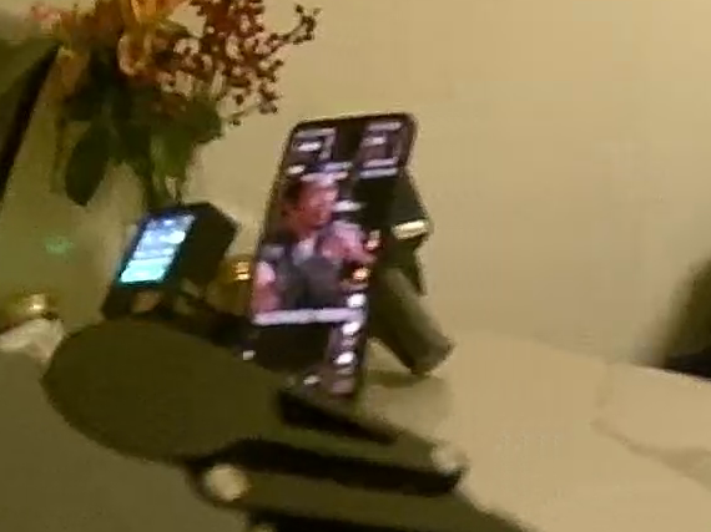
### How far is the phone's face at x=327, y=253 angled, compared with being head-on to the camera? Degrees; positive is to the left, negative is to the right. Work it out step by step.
Normal (right, down, forward): x=-0.37, y=-0.32, z=-0.87
Result: 25

